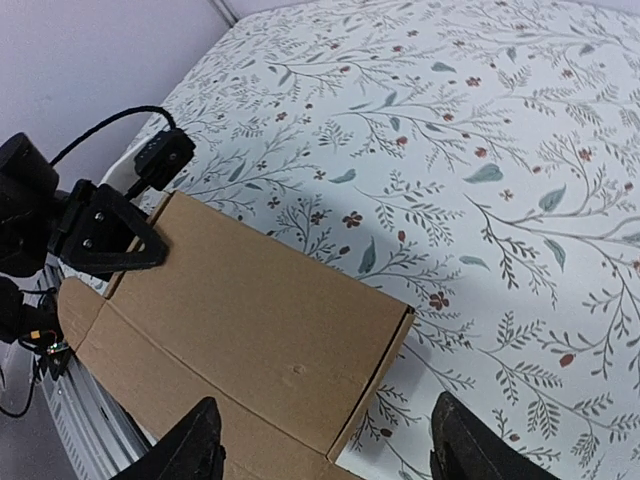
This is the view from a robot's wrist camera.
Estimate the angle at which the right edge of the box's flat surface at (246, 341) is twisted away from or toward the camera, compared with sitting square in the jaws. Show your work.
Normal (right, down, forward): [-0.12, -0.37, -0.92]
Line between the fingertips: [1.00, -0.02, -0.01]
Result: 6° toward.
